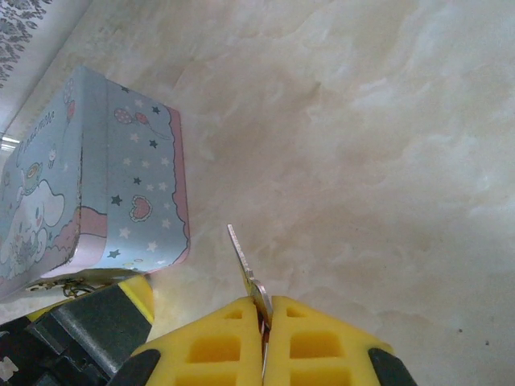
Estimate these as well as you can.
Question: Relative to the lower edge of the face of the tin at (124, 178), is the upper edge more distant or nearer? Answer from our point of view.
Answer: More distant.

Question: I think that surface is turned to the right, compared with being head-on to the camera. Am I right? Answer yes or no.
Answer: Yes.

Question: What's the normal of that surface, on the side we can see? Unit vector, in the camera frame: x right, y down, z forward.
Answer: (0.76, -0.35, -0.55)

